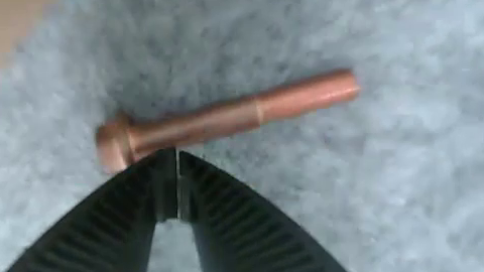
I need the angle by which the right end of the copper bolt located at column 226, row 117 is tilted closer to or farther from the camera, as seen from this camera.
closer by 2 deg
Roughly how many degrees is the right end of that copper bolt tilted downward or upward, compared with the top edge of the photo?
up by 14 deg
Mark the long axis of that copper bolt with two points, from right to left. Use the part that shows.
column 359, row 83 and column 96, row 151
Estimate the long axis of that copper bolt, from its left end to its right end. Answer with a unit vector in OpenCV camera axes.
[0.97, -0.25, -0.02]
